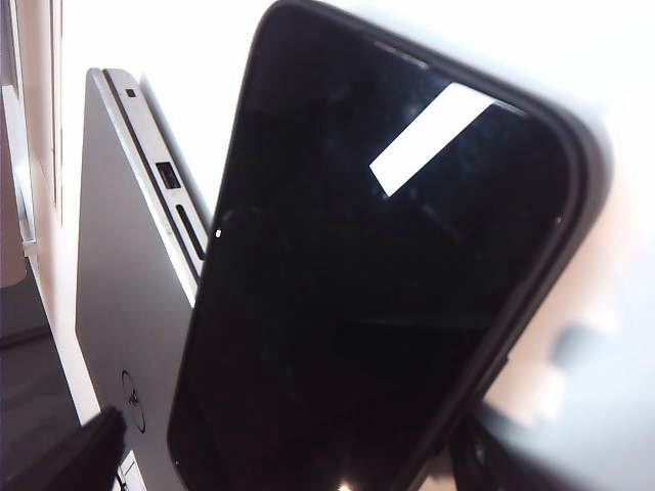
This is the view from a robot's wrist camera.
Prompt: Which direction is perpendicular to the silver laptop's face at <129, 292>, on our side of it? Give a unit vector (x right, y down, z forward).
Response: x=-0.78, y=0.21, z=-0.59

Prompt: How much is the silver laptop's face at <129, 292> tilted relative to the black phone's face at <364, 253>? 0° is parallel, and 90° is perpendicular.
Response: 6°

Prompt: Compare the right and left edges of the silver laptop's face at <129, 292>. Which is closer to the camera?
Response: the right edge

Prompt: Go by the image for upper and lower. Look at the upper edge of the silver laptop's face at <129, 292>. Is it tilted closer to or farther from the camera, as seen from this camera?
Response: closer to the camera

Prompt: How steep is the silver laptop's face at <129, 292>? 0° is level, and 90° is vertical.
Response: 1°

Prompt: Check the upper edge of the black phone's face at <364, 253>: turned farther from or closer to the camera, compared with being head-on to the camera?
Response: closer to the camera

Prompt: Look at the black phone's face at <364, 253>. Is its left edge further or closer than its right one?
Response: further

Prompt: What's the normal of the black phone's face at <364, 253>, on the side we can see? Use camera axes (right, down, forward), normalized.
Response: x=-0.75, y=0.15, z=-0.65

